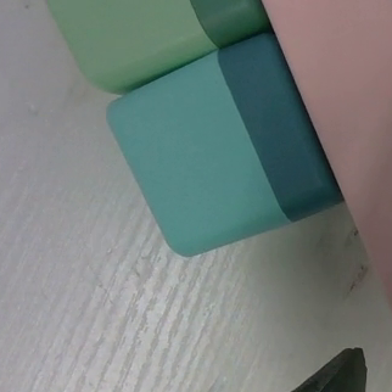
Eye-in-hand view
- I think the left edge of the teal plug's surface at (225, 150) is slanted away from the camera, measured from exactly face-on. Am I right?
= Yes.
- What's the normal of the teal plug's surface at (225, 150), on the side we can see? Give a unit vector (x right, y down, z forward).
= (-0.45, 0.10, -0.89)
